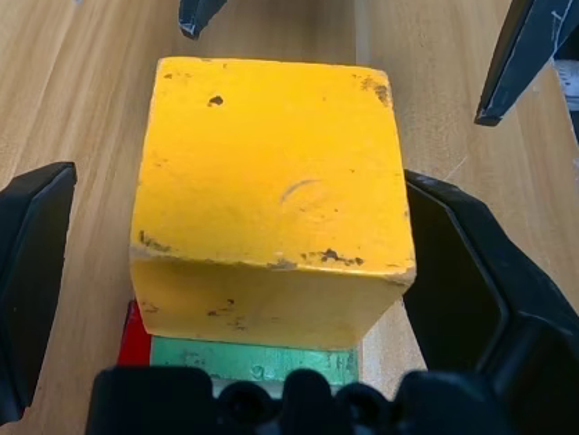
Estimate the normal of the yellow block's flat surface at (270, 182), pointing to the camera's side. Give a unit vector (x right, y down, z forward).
[0.16, -0.46, -0.87]
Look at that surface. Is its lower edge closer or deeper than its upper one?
Closer.
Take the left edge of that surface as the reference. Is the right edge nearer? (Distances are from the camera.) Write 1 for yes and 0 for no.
0
